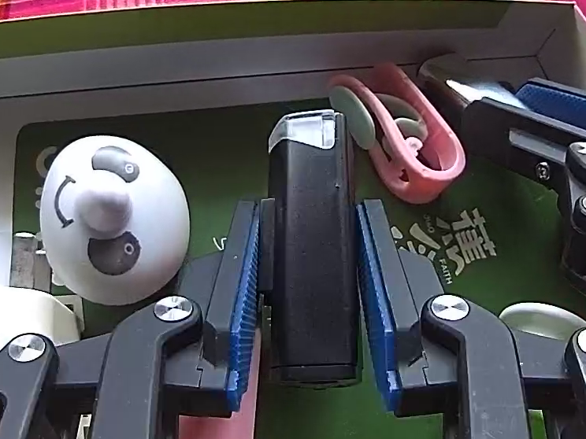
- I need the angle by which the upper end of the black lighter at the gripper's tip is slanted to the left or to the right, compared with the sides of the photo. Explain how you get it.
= Ends: upper 307,110; lower 314,386
Result: Left by 1 degree.
